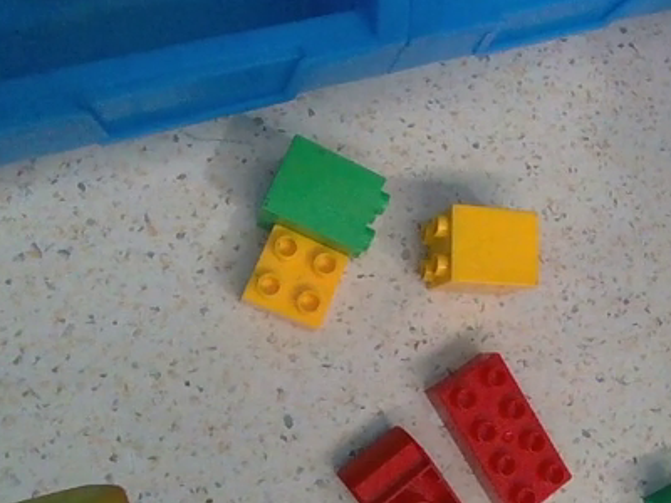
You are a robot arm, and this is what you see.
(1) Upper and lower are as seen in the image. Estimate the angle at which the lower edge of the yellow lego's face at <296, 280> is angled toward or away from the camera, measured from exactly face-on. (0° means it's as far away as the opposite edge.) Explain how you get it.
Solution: Normal (right, down, forward): x=0.17, y=-0.14, z=-0.97
Result: toward by 6 degrees
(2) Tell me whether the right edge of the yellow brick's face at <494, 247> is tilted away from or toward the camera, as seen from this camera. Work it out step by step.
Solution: Normal (right, down, forward): x=0.16, y=-0.15, z=-0.98
Result: away
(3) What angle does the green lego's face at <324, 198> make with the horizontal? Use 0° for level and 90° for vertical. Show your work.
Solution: Normal (right, down, forward): x=0.18, y=-0.15, z=-0.97
Up: x=0.17, y=-0.16, z=-0.97
Result: 1 degree
